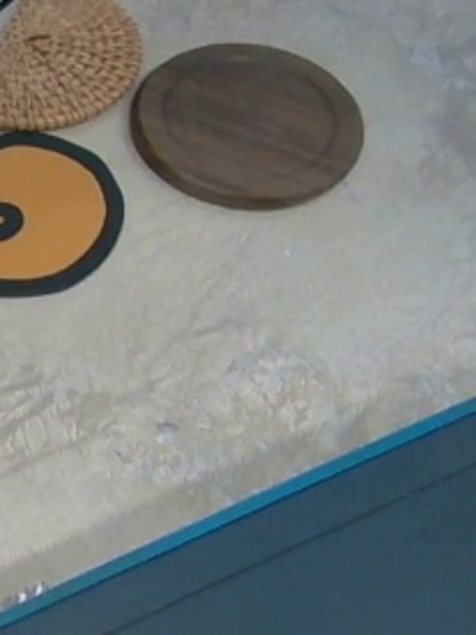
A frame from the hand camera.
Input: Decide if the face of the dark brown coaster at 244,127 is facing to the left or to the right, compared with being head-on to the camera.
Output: To the right
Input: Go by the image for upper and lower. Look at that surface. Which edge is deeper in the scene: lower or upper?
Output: The upper edge
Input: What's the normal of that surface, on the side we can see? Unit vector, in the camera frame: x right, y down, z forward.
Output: x=0.43, y=-0.56, z=-0.71
